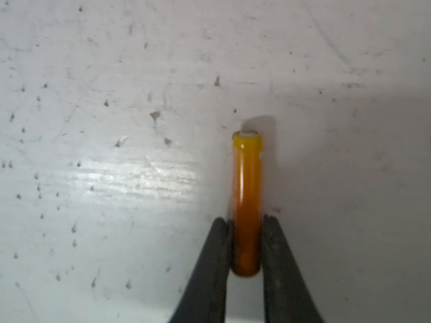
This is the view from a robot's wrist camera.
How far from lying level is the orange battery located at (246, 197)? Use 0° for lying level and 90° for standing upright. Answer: 4 degrees
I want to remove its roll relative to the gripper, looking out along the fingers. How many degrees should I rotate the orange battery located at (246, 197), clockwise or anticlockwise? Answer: 0 degrees
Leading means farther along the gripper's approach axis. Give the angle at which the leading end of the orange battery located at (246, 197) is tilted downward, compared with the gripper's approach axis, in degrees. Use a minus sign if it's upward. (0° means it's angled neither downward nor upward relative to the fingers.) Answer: -62
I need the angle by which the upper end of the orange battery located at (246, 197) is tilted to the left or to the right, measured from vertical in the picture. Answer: 0 degrees
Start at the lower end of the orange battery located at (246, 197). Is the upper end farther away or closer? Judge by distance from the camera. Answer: Closer
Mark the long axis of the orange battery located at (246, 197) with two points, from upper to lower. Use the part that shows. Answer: (246, 131) and (246, 276)
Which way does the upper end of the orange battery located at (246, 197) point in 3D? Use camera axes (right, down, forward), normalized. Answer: x=-0.01, y=-0.96, z=-0.27
